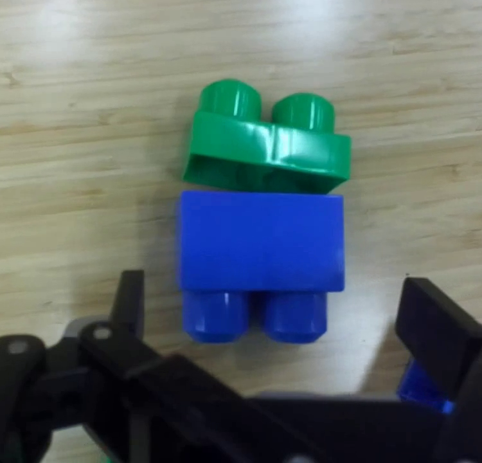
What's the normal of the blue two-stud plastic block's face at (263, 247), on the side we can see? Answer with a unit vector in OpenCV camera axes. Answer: (0.22, -0.05, -0.97)
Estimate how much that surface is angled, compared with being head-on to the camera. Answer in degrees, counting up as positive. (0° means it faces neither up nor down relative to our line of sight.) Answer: 1
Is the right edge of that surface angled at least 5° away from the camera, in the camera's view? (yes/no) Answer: yes
